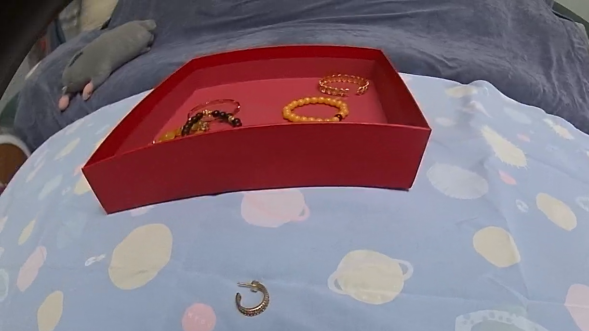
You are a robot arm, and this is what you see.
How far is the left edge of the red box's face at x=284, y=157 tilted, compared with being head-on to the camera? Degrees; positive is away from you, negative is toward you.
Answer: 5
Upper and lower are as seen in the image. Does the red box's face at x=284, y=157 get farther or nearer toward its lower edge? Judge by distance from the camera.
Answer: Farther
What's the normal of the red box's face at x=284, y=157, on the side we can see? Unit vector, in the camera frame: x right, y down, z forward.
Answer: x=-0.05, y=0.59, z=-0.81
